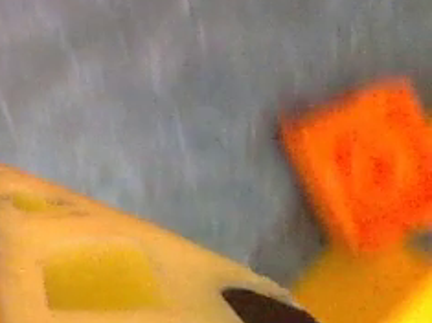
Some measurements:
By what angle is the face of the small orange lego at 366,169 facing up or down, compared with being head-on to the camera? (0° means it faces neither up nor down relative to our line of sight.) Down by 4 degrees
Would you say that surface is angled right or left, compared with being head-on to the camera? Right
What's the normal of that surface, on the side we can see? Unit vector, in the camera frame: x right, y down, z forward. (0.44, 0.07, -0.90)
